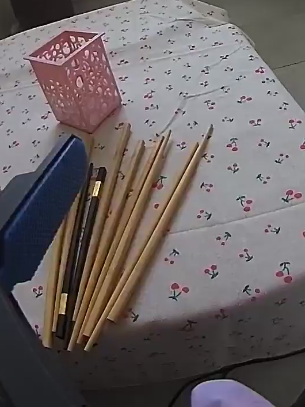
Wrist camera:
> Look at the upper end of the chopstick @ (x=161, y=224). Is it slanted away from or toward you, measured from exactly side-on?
away
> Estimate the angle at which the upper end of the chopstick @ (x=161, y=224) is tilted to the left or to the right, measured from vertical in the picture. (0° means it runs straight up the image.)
27° right
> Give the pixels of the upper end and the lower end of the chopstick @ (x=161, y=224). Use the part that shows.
(x=212, y=125) and (x=110, y=320)
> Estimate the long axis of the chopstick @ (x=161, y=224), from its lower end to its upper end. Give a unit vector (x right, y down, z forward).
x=0.43, y=-0.76, z=0.48
